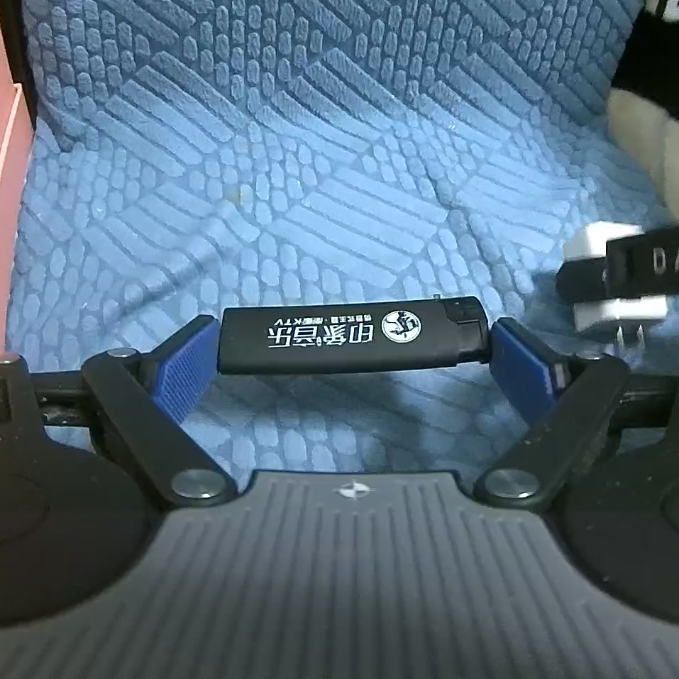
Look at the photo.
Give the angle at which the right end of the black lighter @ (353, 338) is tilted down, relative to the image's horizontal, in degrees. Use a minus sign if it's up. -1
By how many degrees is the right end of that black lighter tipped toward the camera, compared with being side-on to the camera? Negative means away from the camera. -2
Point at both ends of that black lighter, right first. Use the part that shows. (490, 333) and (216, 337)
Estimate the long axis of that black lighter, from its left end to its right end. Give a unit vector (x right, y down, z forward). x=1.00, y=-0.01, z=0.01
